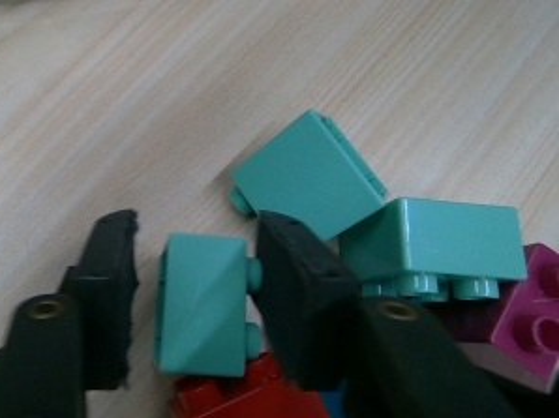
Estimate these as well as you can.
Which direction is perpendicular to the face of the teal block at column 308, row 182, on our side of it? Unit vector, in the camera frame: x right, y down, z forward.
[-0.27, 0.14, -0.95]
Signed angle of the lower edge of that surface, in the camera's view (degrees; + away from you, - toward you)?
5
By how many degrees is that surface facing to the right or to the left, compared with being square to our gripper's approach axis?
32° to the left
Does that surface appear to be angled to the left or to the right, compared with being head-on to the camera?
To the left
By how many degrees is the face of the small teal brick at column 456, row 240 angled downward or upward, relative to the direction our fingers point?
31° upward
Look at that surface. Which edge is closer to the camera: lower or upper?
The lower edge
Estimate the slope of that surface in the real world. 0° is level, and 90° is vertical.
1°
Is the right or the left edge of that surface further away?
The right edge
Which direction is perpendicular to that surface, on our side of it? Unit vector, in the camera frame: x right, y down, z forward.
[0.31, -0.27, -0.91]
